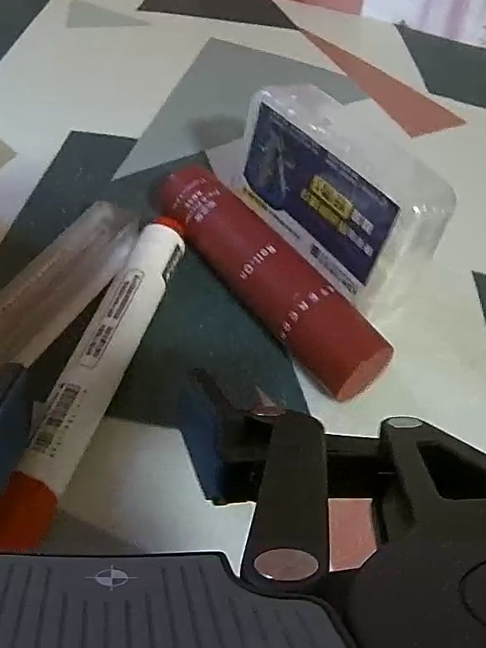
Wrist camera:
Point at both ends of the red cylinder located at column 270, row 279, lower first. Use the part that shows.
column 367, row 386 and column 170, row 174

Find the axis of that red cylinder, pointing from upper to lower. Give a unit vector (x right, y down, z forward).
(0.59, 0.69, -0.41)

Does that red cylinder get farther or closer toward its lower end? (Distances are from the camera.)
closer

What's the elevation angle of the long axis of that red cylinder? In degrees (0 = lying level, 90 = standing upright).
2 degrees

